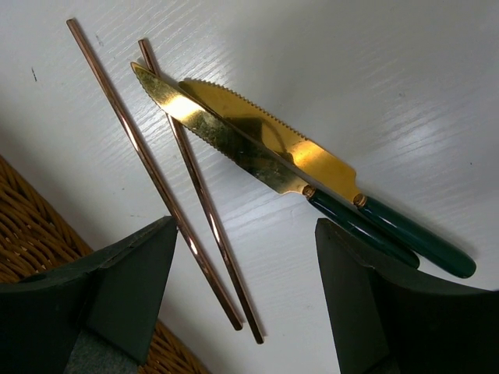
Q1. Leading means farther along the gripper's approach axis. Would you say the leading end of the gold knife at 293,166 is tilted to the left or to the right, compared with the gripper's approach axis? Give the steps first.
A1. Ends: left 132,65; right 469,278
Axis, right to left (right, down, forward): (-0.85, -0.52, -0.11)
Fingers: (0.02, -0.77, 0.64)
Result: left

